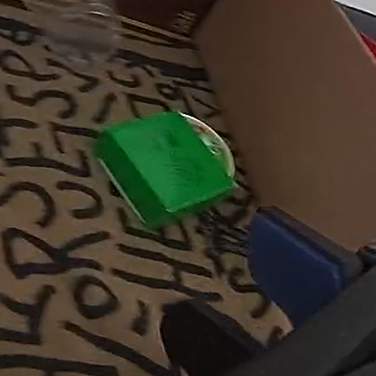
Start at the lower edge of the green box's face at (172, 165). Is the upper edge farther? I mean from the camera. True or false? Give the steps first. Normal (right, down, forward): (0.49, -0.58, -0.65)
Result: True.
